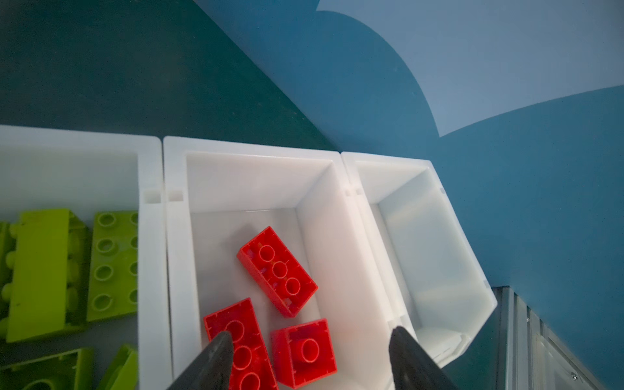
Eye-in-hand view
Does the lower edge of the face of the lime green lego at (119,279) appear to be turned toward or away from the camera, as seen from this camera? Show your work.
Normal (right, down, forward): (0.39, -0.43, -0.81)
Result: Toward.

